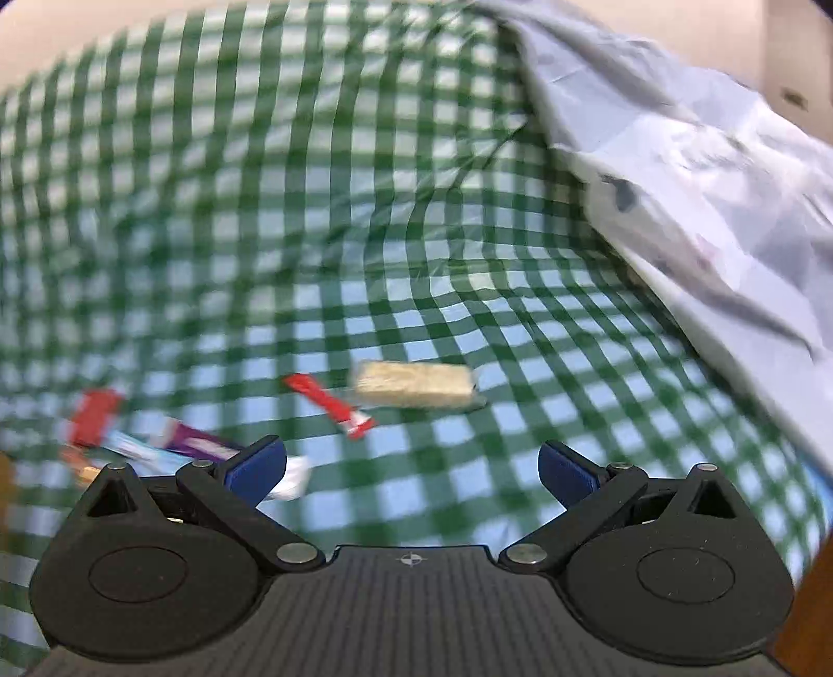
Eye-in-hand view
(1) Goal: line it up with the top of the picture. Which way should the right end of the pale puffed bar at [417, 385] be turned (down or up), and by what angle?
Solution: Turn it 5 deg up.
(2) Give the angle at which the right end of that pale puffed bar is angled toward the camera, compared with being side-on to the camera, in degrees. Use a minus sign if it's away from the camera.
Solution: -2
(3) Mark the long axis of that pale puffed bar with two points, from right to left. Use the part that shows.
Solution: [480, 389] and [353, 379]
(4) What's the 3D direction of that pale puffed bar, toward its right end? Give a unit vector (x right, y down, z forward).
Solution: [1.00, 0.08, 0.03]
